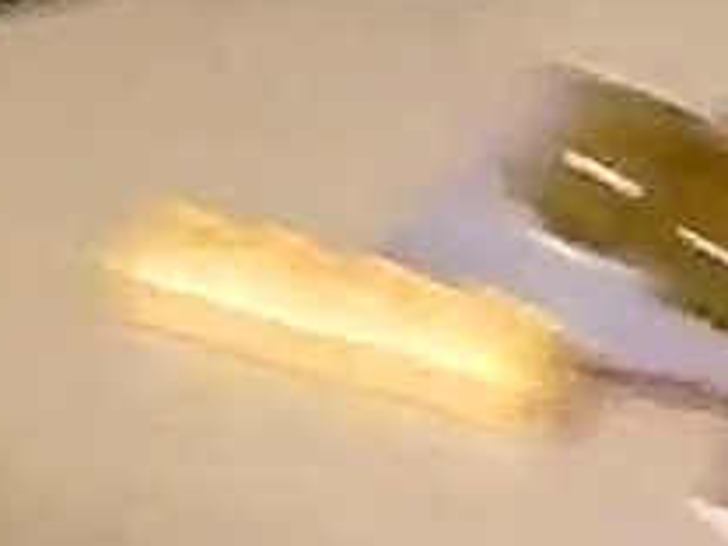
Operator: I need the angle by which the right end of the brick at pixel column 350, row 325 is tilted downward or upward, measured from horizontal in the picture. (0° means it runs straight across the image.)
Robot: 18° downward
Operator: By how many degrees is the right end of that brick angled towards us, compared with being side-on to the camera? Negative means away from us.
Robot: 24
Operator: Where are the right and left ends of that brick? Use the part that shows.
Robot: column 597, row 404 and column 103, row 247
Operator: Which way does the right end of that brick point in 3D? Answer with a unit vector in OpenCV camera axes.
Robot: (0.87, 0.27, -0.41)
